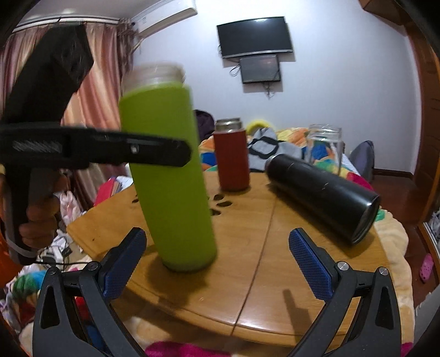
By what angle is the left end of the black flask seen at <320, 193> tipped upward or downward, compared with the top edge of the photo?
up by 32°
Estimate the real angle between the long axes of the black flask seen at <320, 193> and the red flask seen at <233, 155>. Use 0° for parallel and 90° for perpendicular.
88°
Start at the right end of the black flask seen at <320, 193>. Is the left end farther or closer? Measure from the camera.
farther
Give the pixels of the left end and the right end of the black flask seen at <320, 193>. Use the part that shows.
<266, 161> and <370, 227>
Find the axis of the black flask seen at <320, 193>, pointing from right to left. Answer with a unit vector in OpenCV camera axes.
x=-0.26, y=-0.35, z=0.90
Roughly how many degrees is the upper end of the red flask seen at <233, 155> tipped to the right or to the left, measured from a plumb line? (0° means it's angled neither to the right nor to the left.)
left by 3°
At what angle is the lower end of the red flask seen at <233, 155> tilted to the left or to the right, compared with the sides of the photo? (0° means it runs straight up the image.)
right by 7°
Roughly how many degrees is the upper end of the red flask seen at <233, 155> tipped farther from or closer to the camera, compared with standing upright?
farther by 1°
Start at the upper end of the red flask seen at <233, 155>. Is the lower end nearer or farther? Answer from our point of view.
farther
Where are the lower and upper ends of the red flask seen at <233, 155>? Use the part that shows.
<237, 192> and <228, 118>
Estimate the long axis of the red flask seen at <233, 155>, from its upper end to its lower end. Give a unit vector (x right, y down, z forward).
x=0.14, y=0.92, z=0.36
